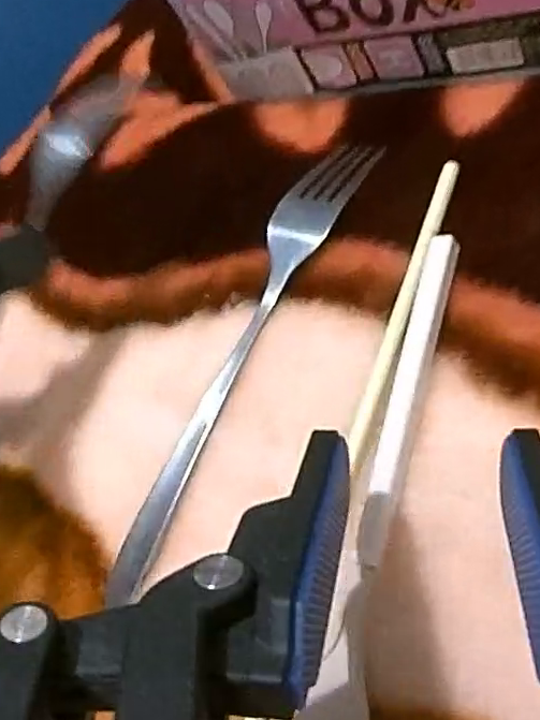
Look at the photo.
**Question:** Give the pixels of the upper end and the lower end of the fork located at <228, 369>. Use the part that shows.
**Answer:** <357, 134> and <114, 610>

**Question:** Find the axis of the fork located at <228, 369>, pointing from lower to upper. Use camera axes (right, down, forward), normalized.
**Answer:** (0.45, -0.87, 0.19)

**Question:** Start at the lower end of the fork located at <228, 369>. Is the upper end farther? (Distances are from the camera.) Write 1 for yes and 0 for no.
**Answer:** 1

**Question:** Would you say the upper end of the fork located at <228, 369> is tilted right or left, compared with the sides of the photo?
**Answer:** right

